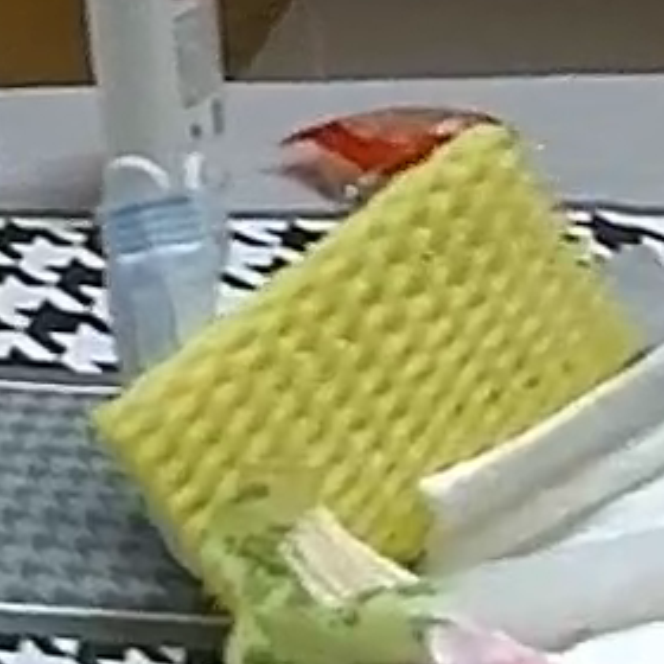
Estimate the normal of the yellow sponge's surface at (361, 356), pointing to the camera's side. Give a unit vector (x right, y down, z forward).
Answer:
(0.25, -0.05, -0.97)
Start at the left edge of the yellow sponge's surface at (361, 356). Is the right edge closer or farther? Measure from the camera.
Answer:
Farther
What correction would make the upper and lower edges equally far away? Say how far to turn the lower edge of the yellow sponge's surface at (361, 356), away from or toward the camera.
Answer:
Turn it 2° away from the camera
